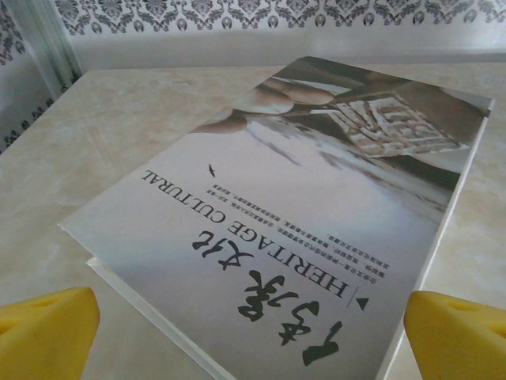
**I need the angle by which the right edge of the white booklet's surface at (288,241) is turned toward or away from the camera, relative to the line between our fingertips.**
3° toward the camera.

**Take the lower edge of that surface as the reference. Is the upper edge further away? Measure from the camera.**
Yes.

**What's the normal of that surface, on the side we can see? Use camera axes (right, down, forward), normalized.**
x=-0.03, y=-0.71, z=-0.70

